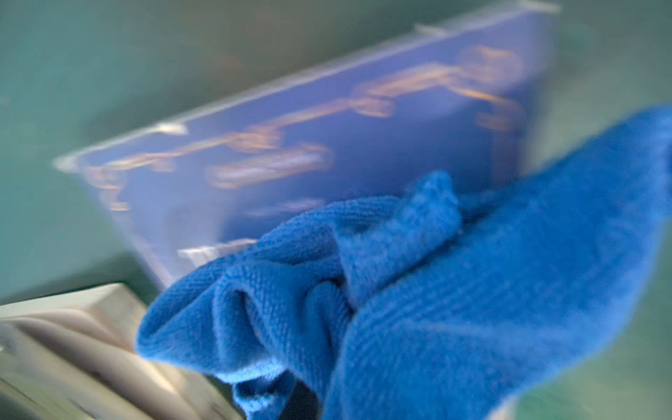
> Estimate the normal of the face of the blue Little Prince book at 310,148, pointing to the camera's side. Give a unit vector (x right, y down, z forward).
(-0.11, 0.49, -0.86)
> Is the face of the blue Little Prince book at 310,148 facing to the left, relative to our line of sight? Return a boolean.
True
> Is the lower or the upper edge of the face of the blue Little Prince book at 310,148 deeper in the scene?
Lower
